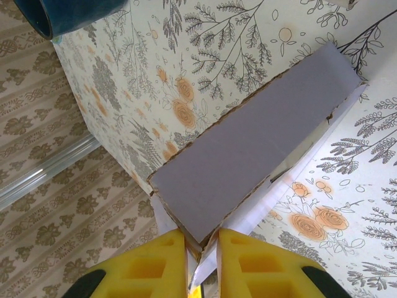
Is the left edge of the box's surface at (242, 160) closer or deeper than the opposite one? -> closer
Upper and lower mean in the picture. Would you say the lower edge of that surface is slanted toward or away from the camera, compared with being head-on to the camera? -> toward
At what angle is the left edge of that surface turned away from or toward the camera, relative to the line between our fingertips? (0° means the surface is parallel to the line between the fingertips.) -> toward by 11°
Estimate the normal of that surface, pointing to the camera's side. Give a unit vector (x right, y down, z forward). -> (0.18, -0.37, -0.91)
